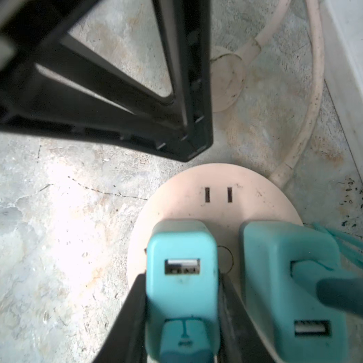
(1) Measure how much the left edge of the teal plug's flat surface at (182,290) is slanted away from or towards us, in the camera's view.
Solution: 0°
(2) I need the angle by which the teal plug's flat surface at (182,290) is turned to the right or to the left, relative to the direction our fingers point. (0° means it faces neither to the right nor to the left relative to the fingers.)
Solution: left by 1°
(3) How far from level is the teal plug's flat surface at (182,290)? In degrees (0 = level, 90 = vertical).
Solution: 4°
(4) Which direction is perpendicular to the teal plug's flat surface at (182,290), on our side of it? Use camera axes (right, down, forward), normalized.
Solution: x=0.00, y=-0.13, z=-0.99
